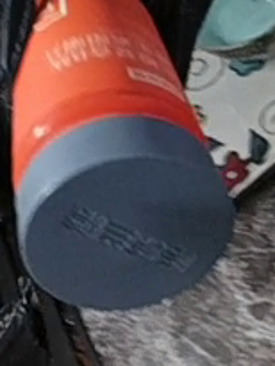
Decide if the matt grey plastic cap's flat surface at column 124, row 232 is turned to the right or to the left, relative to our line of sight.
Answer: Right
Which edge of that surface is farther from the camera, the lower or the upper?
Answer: Lower
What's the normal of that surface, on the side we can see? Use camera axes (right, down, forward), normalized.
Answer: (0.18, 0.55, -0.82)
